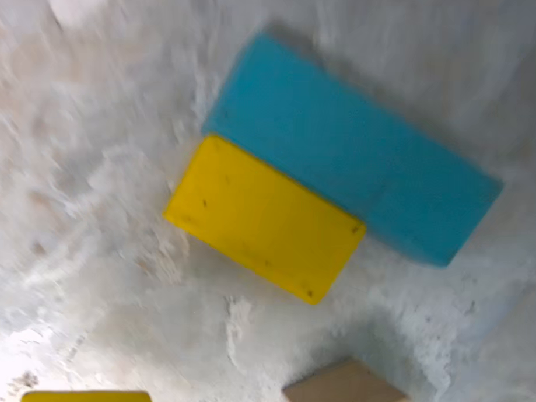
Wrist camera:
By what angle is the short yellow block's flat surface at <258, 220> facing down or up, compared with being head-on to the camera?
down by 4 degrees

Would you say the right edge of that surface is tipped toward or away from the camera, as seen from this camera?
away from the camera

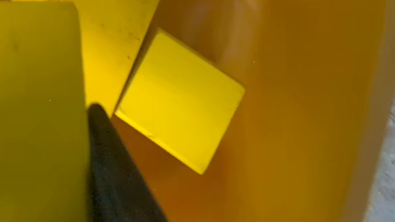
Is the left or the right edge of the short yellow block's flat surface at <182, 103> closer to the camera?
the left edge

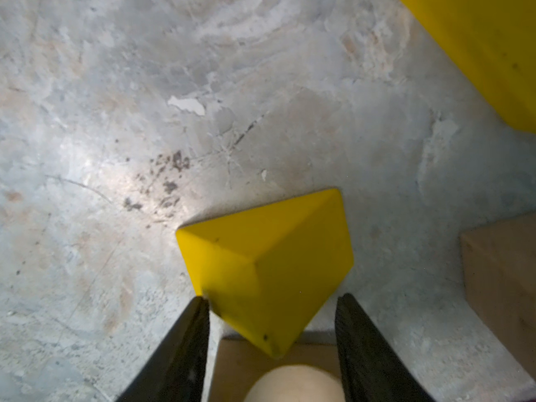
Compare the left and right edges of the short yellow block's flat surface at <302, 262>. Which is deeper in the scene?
the right edge

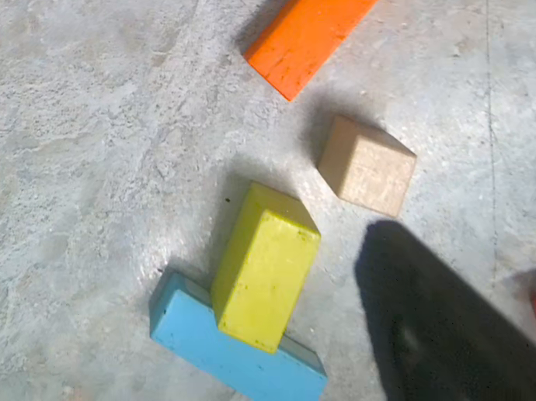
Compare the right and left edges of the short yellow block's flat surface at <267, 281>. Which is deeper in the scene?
the right edge

